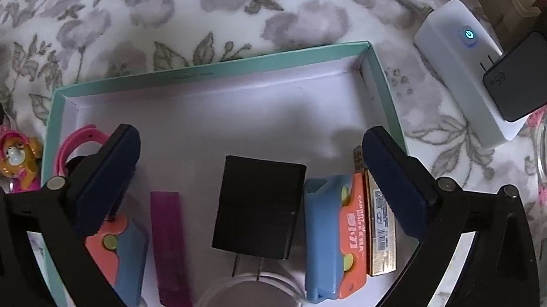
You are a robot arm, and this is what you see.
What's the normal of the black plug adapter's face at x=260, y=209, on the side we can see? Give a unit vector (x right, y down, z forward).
x=-0.05, y=-0.20, z=-0.98
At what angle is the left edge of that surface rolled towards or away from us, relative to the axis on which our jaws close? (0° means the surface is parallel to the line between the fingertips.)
Away from us by 8 degrees.
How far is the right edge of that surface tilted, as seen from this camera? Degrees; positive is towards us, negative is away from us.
5
